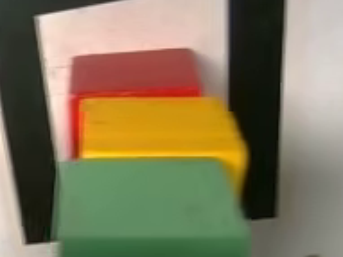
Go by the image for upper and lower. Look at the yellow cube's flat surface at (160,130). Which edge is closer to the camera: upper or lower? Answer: The lower edge
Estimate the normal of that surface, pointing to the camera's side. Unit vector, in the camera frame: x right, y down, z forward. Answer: [0.07, -0.93, -0.35]
